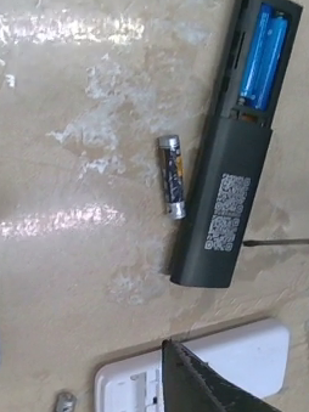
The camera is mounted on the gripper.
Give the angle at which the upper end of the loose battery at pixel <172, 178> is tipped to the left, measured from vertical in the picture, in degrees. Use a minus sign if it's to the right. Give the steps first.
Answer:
Ends: upper <167, 135>; lower <177, 219>
Result: 7
